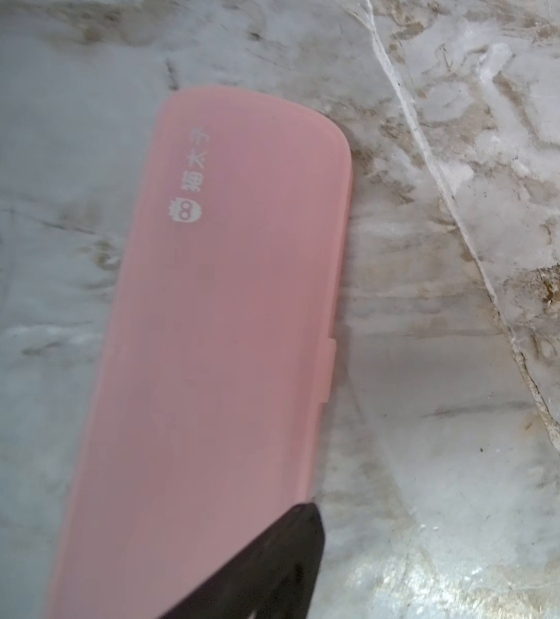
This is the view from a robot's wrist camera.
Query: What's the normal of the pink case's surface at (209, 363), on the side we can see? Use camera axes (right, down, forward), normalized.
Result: [-0.27, -0.15, -0.95]
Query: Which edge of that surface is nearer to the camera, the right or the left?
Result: The right edge
